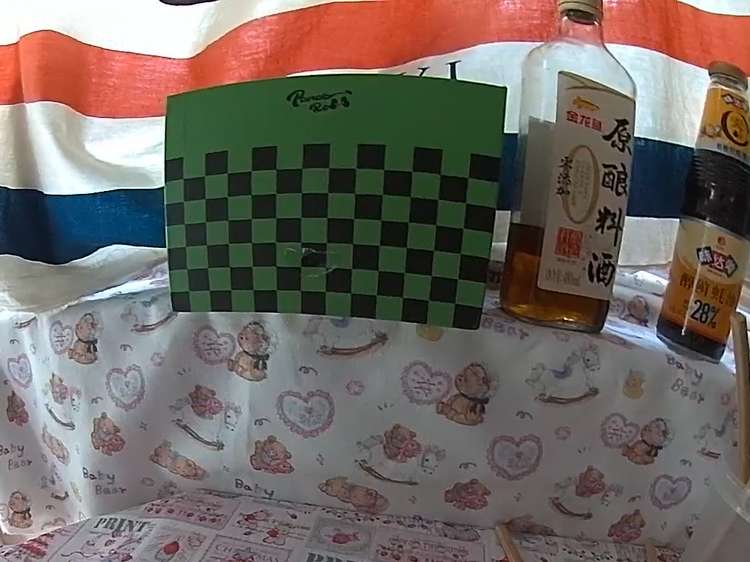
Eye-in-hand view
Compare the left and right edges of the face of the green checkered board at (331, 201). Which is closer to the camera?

Right

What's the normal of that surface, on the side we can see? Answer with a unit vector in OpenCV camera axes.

[-0.11, 0.19, -0.97]

